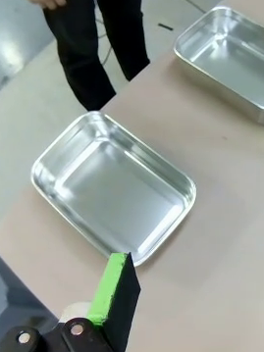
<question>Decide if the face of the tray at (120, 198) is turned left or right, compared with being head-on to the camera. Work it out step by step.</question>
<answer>Normal (right, down, forward): x=-0.17, y=-0.35, z=-0.92
Result: left</answer>
